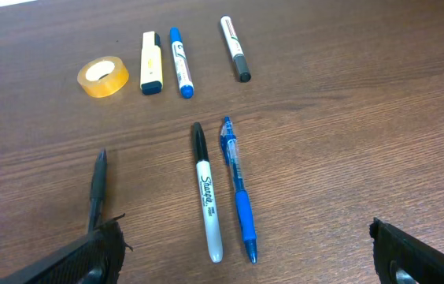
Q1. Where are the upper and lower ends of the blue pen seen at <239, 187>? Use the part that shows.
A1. <223, 117> and <256, 262>

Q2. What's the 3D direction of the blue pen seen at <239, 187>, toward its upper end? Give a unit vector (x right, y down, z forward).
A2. (-0.15, -0.77, 0.62)

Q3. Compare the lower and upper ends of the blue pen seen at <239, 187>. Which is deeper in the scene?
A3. Upper

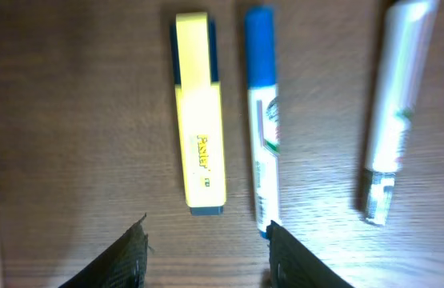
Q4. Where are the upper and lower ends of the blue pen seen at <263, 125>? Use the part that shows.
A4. <257, 6> and <268, 238>

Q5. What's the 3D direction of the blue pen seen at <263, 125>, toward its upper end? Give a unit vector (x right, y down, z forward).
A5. (-0.09, -0.95, -0.31)

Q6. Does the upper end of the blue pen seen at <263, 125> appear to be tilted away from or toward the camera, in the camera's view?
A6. Toward

